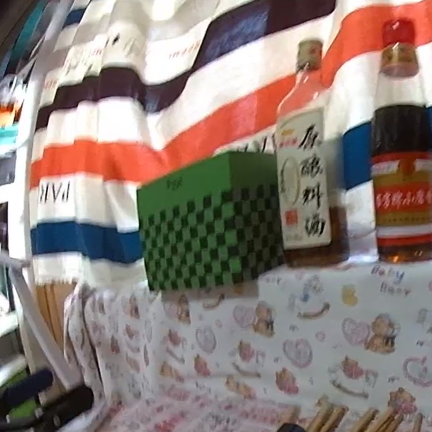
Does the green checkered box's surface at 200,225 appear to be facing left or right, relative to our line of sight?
Left.
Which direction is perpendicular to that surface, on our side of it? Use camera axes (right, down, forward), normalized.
[-0.68, 0.11, -0.73]
